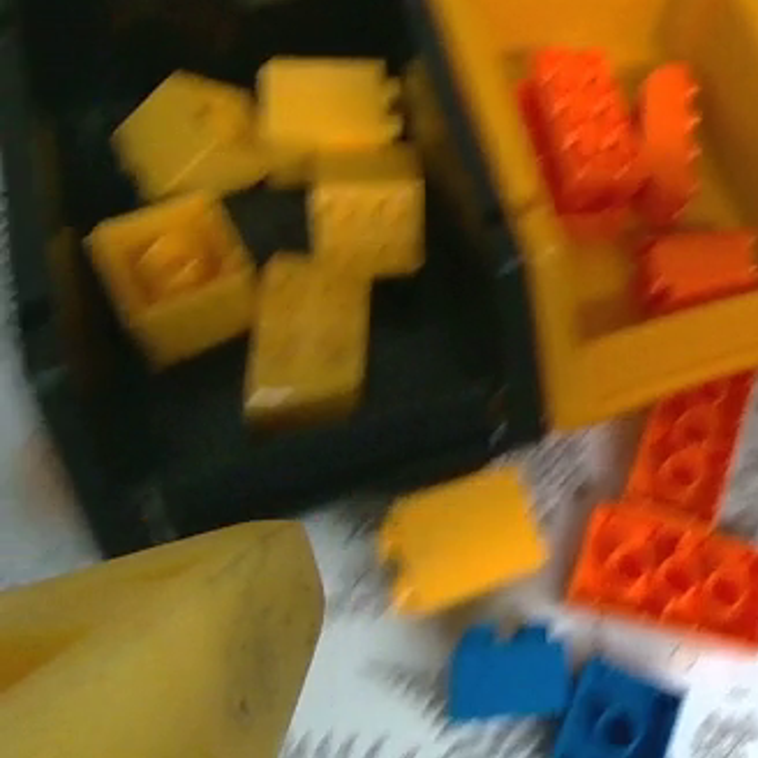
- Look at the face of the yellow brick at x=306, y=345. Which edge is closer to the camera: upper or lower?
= lower
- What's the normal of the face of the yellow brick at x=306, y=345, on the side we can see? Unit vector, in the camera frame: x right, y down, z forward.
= x=-0.03, y=-0.31, z=-0.95
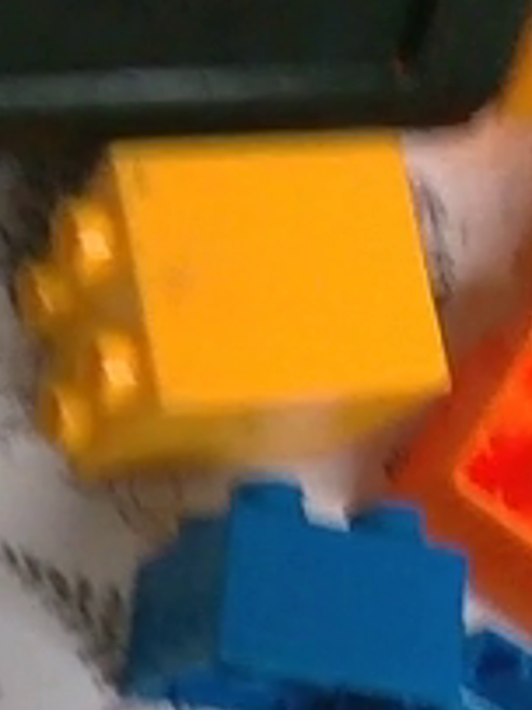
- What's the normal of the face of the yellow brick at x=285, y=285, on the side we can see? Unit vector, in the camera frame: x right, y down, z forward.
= x=0.42, y=-0.34, z=-0.84
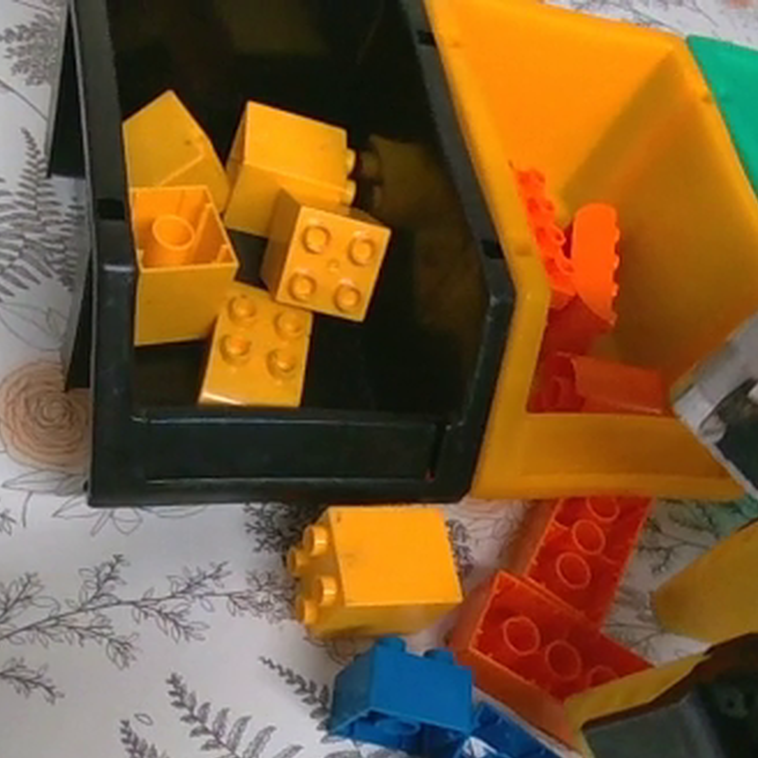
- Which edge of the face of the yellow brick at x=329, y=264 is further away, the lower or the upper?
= lower
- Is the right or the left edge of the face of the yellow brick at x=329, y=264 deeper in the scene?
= right
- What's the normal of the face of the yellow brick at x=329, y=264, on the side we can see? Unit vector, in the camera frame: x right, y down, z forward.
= x=0.24, y=0.30, z=-0.92
